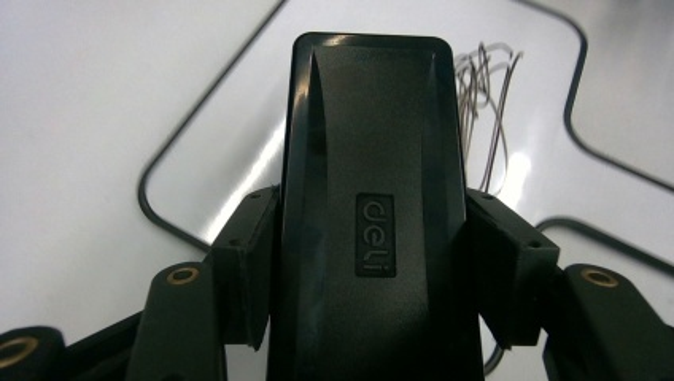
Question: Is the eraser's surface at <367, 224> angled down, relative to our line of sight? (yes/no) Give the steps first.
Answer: Normal (right, down, forward): x=0.05, y=-0.29, z=-0.95
Result: no

